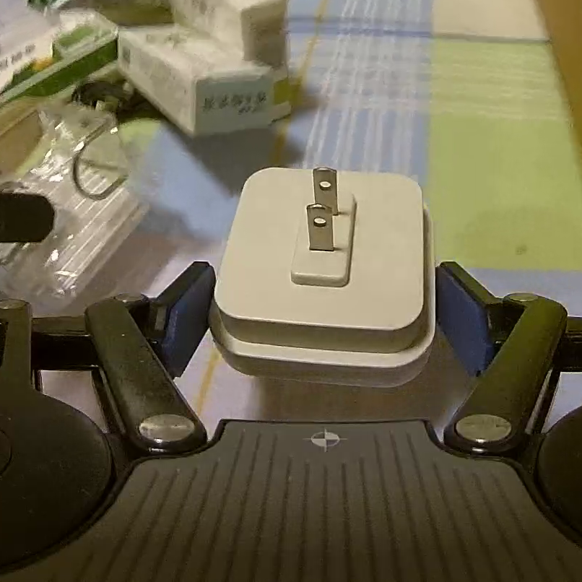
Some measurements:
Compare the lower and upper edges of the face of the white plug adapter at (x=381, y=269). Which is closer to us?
Lower.
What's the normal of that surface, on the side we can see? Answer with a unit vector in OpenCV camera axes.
x=-0.08, y=-0.52, z=-0.85
